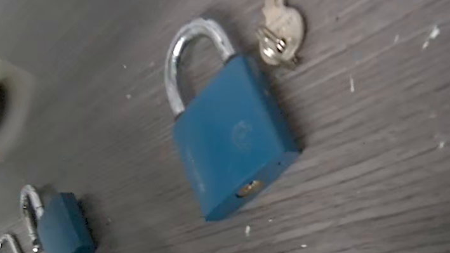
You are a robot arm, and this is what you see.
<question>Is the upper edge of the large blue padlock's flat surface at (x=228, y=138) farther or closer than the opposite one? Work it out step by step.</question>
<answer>Normal (right, down, forward): (-0.66, -0.15, -0.73)
Result: Farther.</answer>
